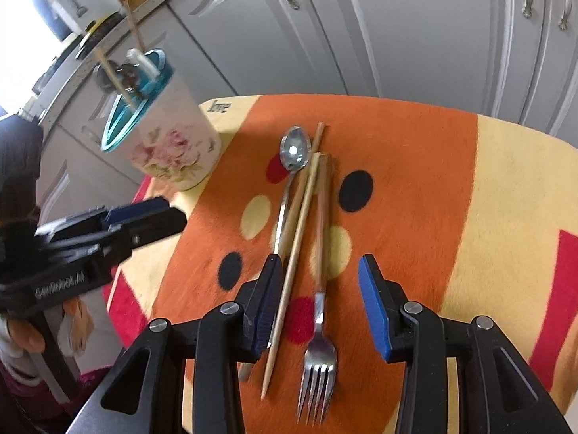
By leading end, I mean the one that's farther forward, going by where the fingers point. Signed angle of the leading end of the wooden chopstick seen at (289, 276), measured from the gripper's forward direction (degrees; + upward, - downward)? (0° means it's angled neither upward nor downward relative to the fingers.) 53
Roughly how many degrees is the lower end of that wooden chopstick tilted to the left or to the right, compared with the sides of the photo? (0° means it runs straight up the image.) 13 degrees to the left
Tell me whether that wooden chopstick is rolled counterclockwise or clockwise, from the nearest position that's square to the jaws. Clockwise
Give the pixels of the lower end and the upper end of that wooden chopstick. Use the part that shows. (263, 399) and (318, 152)
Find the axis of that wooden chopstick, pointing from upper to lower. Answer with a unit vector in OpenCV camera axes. x=-0.23, y=0.93, z=-0.29
